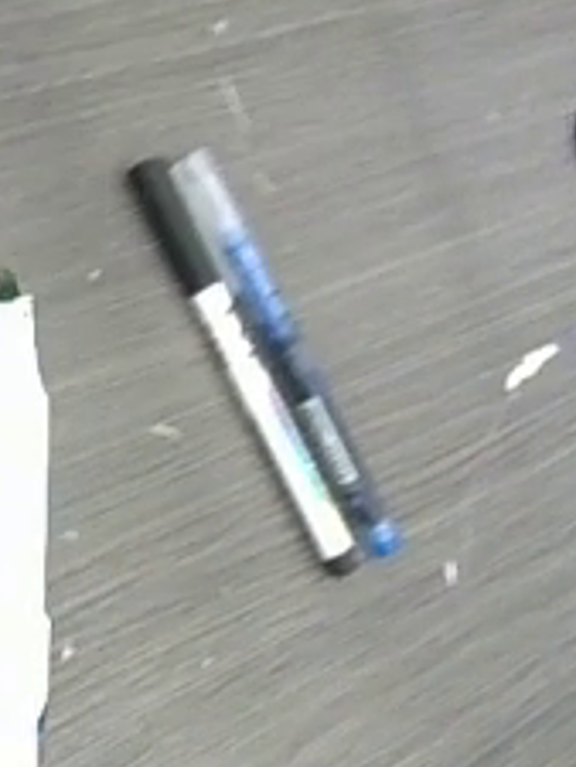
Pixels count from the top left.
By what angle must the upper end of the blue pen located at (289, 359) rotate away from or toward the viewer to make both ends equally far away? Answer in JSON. {"turn": "away", "degrees": 6}
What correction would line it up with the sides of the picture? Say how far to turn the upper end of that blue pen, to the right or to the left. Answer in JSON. {"turn": "right", "degrees": 27}
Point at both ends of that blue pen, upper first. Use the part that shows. (186, 156) and (388, 556)
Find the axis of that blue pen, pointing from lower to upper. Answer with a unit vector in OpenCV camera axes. [-0.46, -0.88, -0.12]
